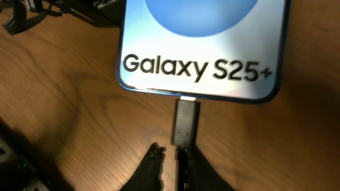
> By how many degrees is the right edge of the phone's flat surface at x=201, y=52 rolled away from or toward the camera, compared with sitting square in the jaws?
9 degrees toward the camera.
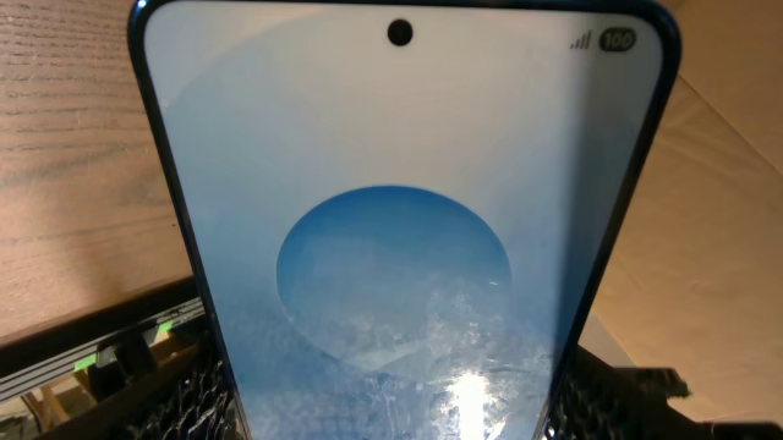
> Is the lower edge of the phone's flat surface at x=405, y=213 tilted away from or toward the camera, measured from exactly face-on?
Away from the camera.
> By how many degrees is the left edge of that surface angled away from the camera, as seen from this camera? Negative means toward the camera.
0
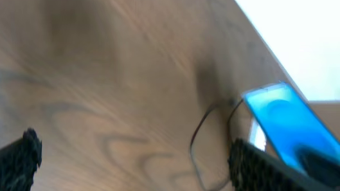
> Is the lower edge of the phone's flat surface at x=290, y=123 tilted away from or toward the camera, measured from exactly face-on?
Toward the camera.
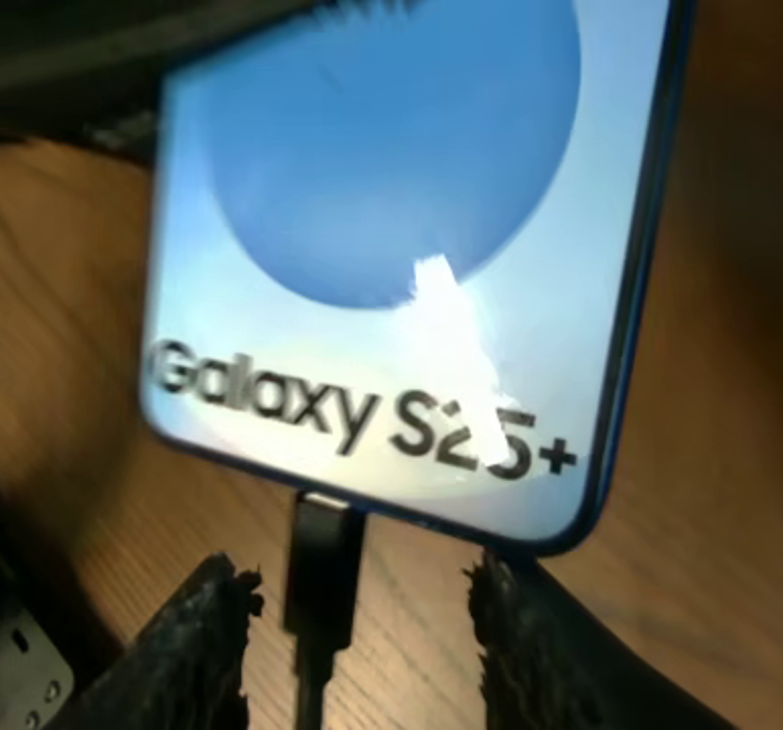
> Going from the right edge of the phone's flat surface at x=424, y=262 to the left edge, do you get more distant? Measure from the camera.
Yes.
